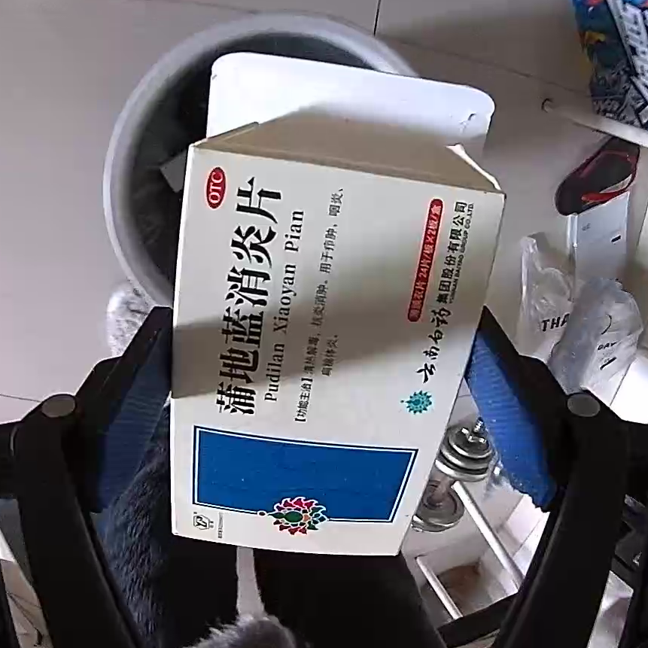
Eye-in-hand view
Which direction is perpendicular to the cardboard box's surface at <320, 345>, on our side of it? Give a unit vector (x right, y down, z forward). (0.00, 0.38, -0.92)
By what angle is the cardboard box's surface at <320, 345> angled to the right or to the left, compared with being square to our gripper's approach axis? 2 degrees to the left
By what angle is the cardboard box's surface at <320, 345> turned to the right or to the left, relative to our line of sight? 1 degree to the left
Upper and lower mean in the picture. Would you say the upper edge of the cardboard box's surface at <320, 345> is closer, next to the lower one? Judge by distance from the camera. yes
